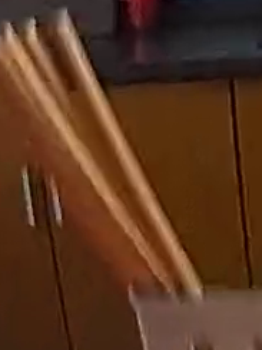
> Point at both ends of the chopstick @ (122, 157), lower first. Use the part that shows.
(194, 298) and (57, 13)
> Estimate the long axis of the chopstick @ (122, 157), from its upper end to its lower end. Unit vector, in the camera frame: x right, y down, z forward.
(0.43, 0.86, 0.28)
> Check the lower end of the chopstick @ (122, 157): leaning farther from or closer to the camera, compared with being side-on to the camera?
Farther from the camera
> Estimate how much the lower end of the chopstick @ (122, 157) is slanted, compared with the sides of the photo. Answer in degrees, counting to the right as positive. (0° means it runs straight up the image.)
26
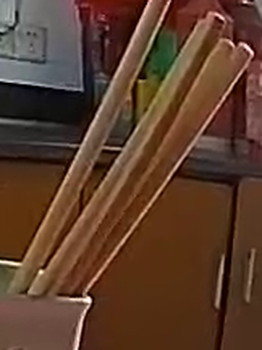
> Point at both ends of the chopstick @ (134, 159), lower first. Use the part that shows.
(41, 303) and (219, 13)
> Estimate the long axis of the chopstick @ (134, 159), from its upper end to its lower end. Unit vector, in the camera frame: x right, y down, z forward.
(-0.56, 0.83, -0.03)
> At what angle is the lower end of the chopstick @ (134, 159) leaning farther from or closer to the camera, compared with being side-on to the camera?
3° closer to the camera
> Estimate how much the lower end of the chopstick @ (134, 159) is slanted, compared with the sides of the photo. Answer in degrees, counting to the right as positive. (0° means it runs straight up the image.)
-31
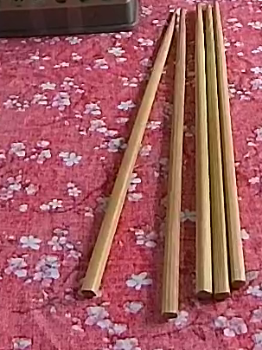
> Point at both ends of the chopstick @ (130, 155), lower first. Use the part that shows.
(87, 296) and (174, 12)
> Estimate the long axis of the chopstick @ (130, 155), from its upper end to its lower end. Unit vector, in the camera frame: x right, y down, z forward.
(-0.22, 0.73, -0.65)
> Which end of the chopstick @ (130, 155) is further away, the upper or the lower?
The upper end
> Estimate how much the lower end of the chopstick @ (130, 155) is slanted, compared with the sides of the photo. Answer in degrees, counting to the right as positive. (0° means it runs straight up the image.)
-17
